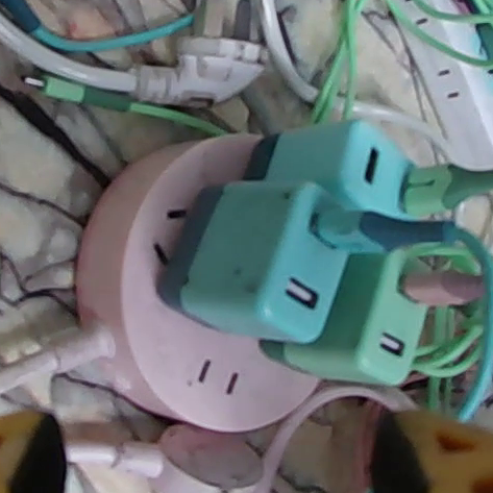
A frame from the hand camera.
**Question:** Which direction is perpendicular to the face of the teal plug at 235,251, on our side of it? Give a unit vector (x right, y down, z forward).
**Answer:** (-0.63, -0.41, -0.66)

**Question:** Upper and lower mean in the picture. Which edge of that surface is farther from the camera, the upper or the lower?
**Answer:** The upper edge.

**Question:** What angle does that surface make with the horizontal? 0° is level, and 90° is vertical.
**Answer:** 85°.

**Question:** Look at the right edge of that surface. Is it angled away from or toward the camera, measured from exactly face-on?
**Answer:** Toward the camera.

